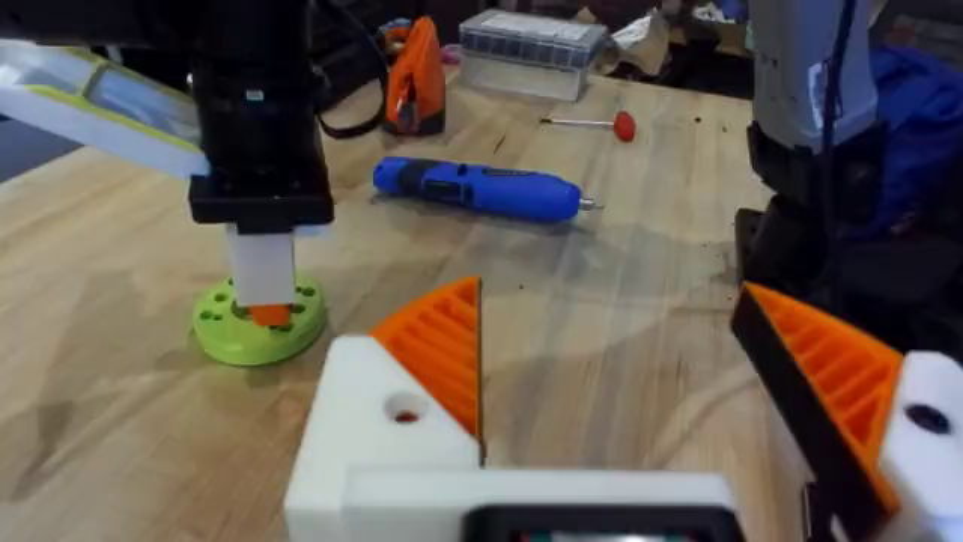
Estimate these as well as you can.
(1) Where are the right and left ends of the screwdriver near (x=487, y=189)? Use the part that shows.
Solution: (x=600, y=210) and (x=374, y=169)
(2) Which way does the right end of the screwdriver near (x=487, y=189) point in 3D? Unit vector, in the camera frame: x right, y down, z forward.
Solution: [0.96, 0.20, -0.18]
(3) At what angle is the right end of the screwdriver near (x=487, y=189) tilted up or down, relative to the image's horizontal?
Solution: 10° down
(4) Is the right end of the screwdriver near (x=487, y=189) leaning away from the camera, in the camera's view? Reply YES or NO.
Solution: NO
